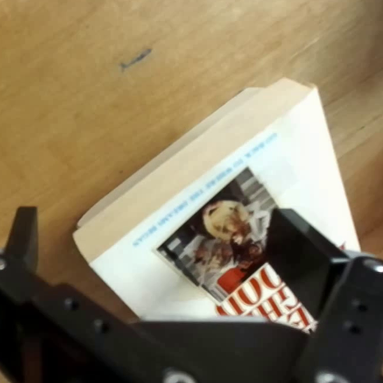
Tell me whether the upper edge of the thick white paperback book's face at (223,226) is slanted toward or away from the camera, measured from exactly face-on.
Toward
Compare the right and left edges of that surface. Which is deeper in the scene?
Right
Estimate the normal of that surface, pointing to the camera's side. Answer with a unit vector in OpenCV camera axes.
[0.44, 0.44, -0.78]
